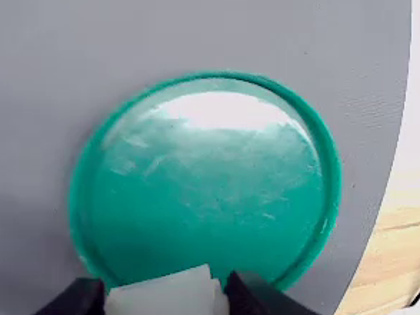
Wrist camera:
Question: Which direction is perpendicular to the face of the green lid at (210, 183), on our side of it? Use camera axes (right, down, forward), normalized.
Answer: x=0.14, y=0.17, z=-0.97

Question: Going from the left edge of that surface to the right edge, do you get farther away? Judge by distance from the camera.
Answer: Yes.

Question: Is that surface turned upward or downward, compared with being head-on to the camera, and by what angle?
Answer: Down by 14 deg.

